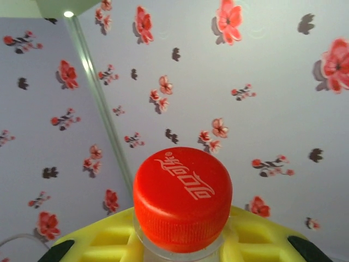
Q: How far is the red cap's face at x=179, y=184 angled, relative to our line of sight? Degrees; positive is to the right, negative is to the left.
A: 2
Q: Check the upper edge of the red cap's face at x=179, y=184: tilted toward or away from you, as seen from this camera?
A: Away from me.
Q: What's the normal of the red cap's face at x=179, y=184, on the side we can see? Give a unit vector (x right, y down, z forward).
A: x=0.01, y=-0.82, z=-0.57
